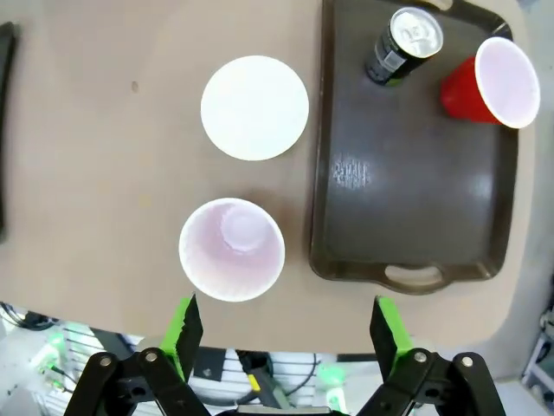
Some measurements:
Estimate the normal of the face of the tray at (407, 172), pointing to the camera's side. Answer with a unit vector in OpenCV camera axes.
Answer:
[-0.01, 0.16, -0.99]
